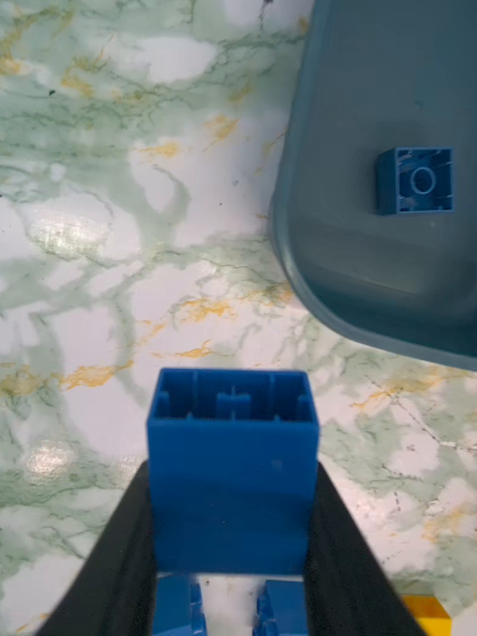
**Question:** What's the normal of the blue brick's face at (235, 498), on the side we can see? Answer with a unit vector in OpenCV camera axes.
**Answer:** x=0.01, y=0.41, z=-0.91

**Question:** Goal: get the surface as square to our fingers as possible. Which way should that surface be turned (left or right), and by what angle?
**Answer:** turn it 2 degrees right

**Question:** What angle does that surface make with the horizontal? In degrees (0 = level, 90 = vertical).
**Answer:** 16 degrees

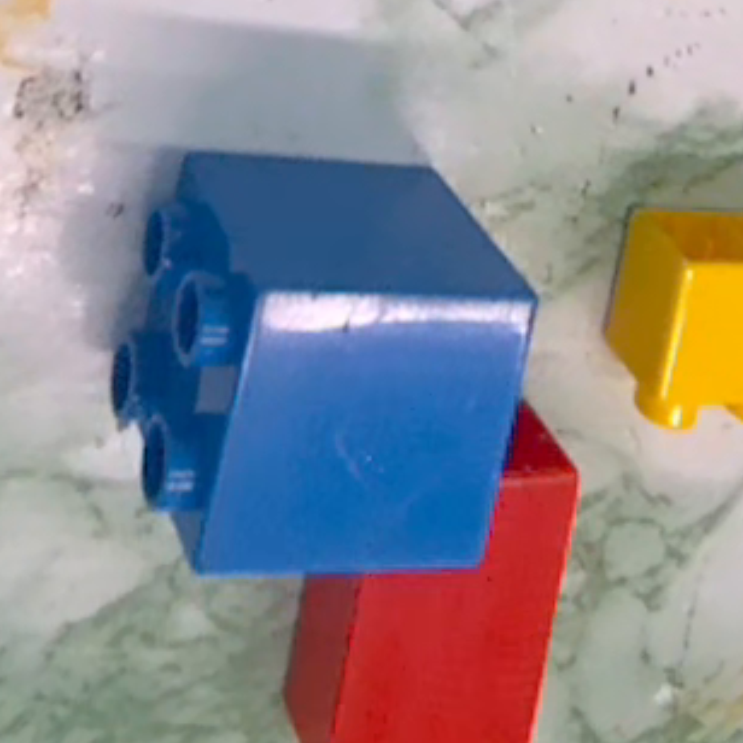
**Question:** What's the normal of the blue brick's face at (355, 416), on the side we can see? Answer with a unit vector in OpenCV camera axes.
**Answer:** x=0.37, y=0.53, z=-0.77

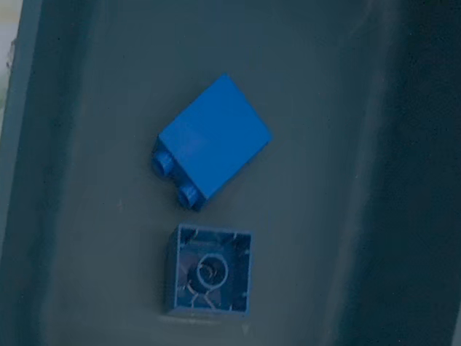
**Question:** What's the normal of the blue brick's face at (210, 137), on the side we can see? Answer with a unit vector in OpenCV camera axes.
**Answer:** x=0.29, y=-0.35, z=-0.89

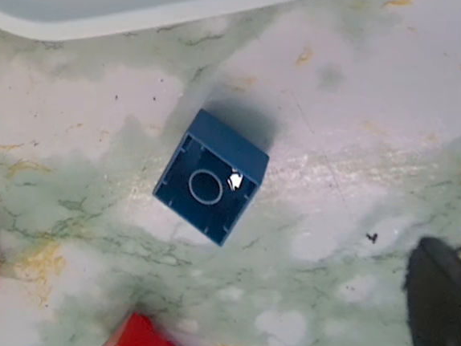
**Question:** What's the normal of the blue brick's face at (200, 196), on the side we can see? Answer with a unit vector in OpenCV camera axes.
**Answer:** x=-0.23, y=0.40, z=-0.89

